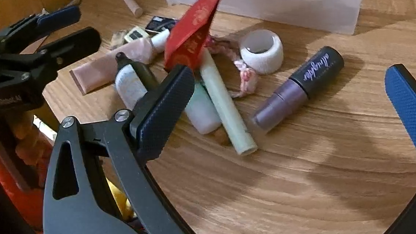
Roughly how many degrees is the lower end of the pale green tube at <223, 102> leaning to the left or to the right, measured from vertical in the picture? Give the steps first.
Ends: lower <249, 153>; upper <200, 49>
Result: Right by 25°
